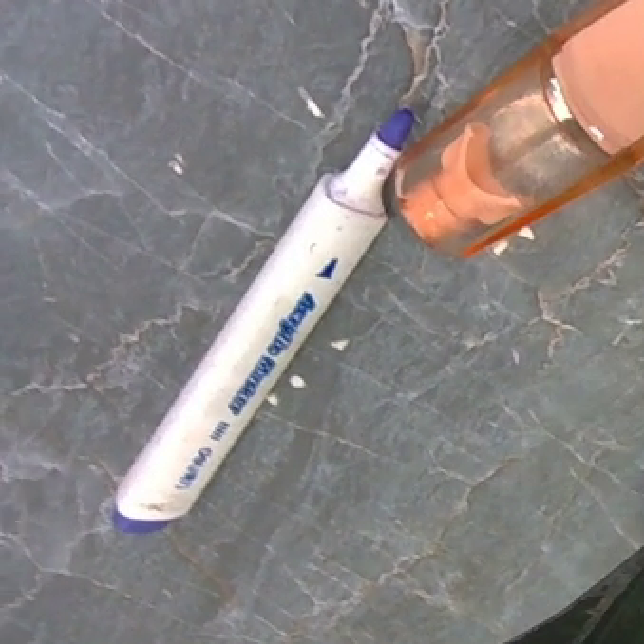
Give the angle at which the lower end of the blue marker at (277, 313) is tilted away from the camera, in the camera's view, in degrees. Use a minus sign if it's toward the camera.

32

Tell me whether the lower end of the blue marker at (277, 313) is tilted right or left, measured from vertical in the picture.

left

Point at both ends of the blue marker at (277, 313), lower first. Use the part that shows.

(133, 533) and (409, 111)

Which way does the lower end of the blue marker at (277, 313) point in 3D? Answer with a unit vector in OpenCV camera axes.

[-0.46, 0.74, 0.49]

